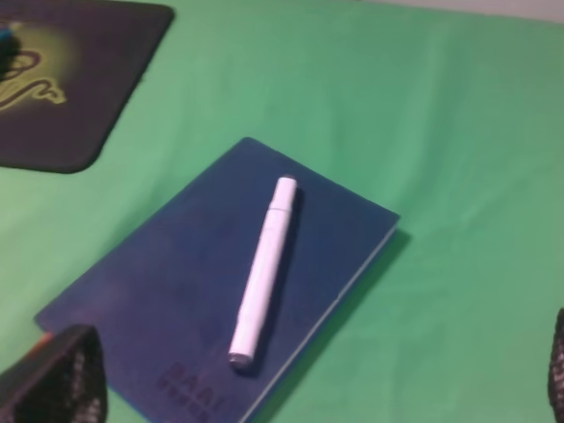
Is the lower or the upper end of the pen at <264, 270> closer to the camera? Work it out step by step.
Ends: lower <238, 369>; upper <288, 176>
Axis, upper to lower (right, down, forward): [-0.20, 0.79, -0.58]
Result: lower
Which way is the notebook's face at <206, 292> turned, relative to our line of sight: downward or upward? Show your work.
Normal (right, down, forward): [-0.05, -0.62, -0.78]
Result: up
